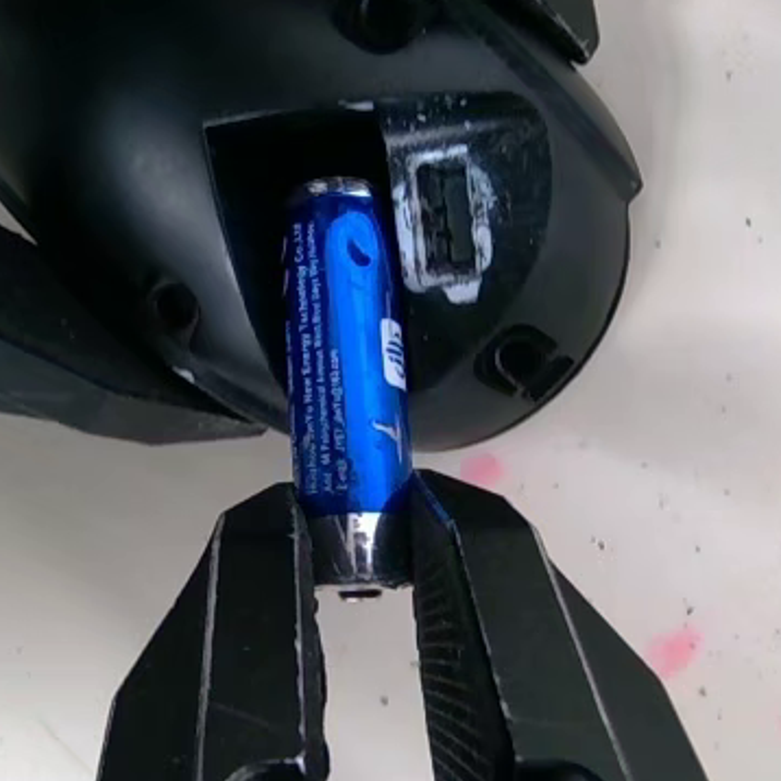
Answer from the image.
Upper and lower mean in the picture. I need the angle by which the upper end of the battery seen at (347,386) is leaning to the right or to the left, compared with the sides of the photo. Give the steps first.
Ends: upper (334,178); lower (359,587)
Result: 4 degrees to the left
